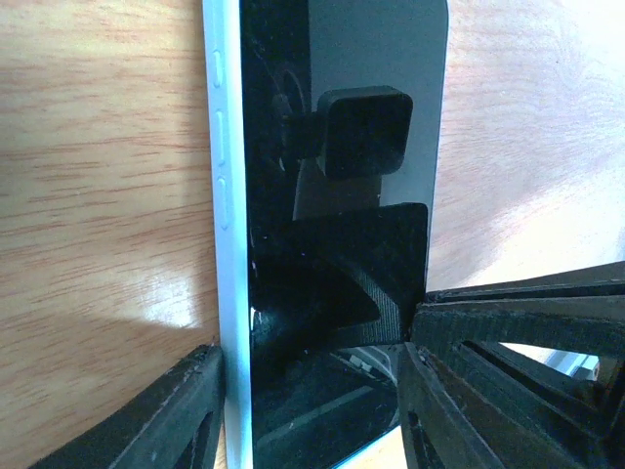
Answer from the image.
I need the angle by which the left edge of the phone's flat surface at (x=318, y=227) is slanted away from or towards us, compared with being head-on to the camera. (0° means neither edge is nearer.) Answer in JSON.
{"direction": "towards", "degrees": 41}

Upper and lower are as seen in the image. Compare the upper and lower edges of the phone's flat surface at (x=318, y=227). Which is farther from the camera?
lower

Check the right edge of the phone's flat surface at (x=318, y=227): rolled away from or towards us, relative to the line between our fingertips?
away

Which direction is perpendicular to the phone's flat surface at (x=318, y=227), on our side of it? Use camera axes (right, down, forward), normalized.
[0.64, 0.18, -0.75]

